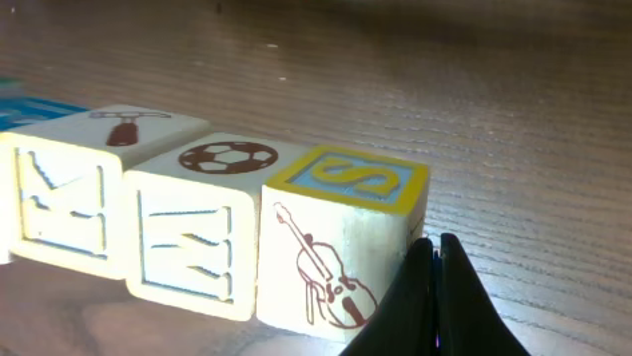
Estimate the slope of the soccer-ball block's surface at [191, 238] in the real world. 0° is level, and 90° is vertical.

7°

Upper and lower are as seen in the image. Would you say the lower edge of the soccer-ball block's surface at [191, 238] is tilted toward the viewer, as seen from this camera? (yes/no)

no

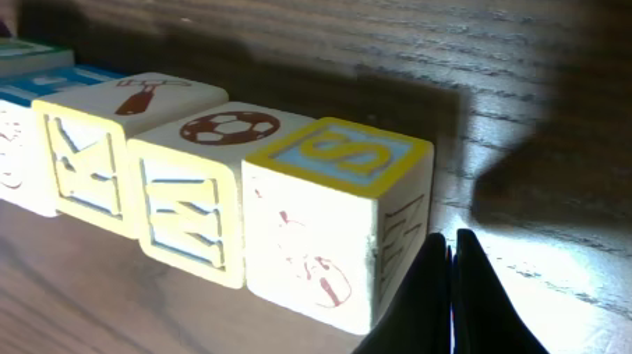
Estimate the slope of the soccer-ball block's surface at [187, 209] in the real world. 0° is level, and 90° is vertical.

3°

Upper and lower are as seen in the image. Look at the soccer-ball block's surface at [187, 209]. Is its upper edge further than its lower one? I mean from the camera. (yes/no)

no

